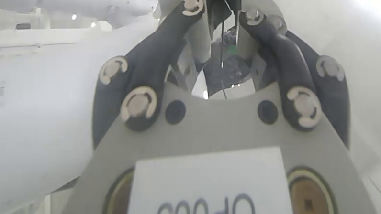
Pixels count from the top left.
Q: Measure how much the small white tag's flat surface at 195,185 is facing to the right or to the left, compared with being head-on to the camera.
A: 4° left
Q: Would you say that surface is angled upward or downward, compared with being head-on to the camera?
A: up
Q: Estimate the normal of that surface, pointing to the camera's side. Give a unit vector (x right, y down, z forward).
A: x=-0.09, y=-0.38, z=-0.92
